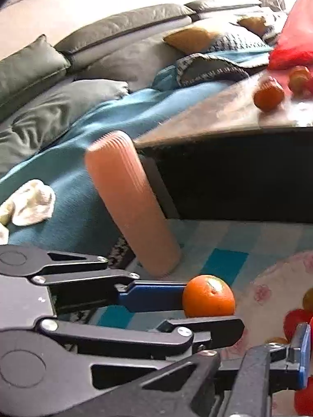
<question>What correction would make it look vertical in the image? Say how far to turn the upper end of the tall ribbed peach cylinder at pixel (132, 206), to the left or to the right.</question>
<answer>turn it to the right by 26 degrees</answer>
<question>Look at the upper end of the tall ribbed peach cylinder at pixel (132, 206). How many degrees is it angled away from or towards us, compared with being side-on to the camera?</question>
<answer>towards us by 25 degrees</answer>
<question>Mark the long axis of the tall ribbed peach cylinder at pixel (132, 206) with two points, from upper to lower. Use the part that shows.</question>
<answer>(102, 137) and (168, 272)</answer>
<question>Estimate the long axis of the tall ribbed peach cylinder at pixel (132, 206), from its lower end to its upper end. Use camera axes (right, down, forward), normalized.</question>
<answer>[-0.41, -0.80, -0.44]</answer>
